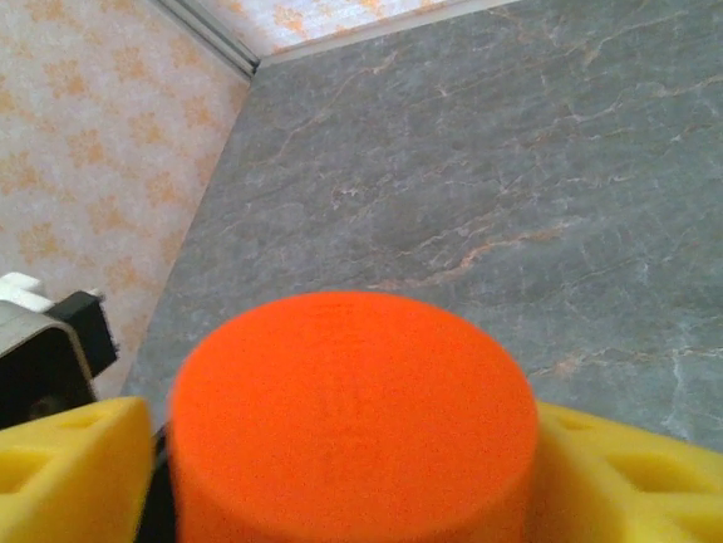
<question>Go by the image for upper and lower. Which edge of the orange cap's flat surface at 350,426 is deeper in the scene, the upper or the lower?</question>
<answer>upper</answer>
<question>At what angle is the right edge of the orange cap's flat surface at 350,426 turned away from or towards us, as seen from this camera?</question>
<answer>3° away</answer>
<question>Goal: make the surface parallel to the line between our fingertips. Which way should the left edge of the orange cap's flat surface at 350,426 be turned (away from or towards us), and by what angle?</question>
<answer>turn it 1° away from us</answer>
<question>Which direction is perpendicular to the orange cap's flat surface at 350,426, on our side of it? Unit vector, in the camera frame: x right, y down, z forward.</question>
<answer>(0.05, -0.83, -0.55)</answer>
